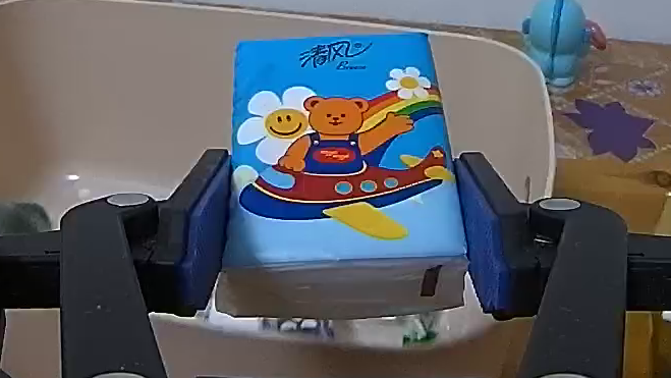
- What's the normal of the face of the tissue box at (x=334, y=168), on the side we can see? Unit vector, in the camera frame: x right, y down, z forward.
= x=-0.05, y=-0.59, z=-0.81
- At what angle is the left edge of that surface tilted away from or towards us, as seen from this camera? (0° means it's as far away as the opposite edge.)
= Away by 4°
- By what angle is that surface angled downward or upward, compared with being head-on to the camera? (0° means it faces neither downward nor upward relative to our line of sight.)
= Up by 38°
